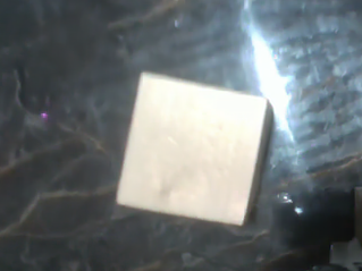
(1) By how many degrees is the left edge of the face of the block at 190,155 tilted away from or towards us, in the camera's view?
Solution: 11° away from us
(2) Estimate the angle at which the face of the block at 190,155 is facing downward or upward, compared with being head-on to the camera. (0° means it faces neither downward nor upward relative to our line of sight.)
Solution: 3° downward
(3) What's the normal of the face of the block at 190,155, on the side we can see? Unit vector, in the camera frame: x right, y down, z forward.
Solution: (-0.21, 0.01, -0.98)
